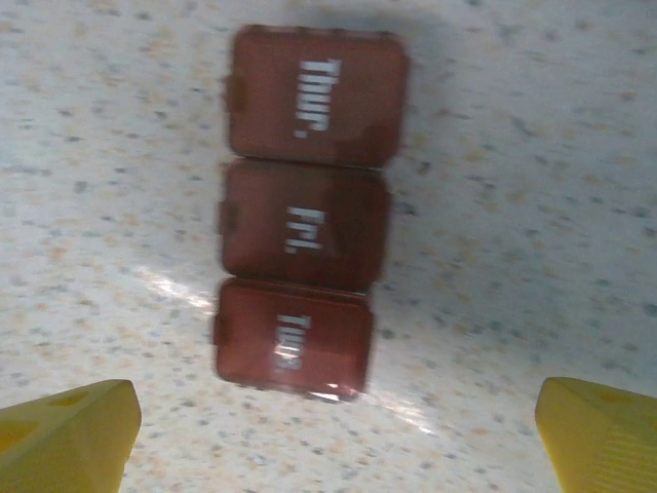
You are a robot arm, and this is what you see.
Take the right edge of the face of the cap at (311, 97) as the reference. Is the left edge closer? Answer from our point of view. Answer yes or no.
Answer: no
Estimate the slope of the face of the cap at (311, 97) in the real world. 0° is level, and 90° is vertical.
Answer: 1 degree
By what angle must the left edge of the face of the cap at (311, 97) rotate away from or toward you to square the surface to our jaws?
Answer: turn it toward me by 9 degrees
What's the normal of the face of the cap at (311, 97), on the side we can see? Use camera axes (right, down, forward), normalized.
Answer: x=-0.17, y=0.17, z=-0.97
